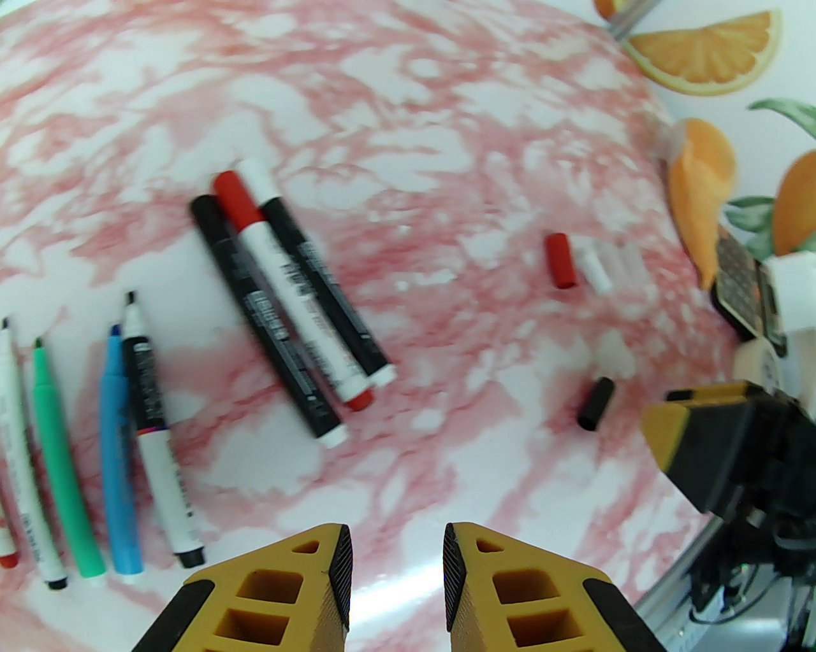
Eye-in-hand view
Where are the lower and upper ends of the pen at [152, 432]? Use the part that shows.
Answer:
[194, 566] and [131, 292]
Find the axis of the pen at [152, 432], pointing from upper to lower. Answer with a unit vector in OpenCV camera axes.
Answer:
[0.29, 0.94, -0.19]
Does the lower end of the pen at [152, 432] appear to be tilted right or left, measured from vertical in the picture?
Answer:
right
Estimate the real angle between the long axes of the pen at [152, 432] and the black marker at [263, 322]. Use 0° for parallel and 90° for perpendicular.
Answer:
17°
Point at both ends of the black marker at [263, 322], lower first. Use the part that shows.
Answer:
[338, 444] and [197, 197]
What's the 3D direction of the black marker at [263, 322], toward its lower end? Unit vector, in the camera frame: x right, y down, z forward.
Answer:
[0.54, 0.84, -0.05]
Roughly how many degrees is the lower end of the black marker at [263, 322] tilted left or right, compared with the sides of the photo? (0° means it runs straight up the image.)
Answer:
right by 30°
